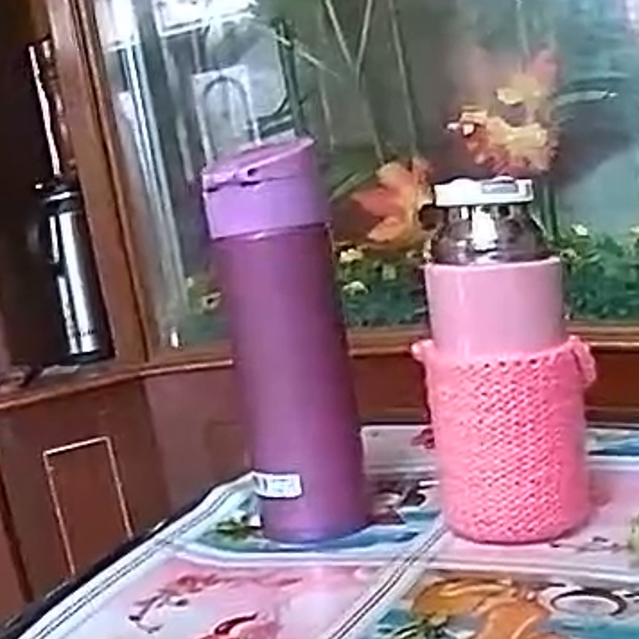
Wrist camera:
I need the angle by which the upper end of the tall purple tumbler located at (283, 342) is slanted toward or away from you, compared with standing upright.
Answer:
0°
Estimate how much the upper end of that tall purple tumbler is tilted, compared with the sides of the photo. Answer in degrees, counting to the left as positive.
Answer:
10
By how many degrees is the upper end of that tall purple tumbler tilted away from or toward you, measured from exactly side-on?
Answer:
7° toward me
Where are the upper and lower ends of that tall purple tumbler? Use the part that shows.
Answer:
(248, 144) and (317, 542)
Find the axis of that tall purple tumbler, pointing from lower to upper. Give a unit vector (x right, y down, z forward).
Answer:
x=-0.15, y=-0.98, z=-0.10
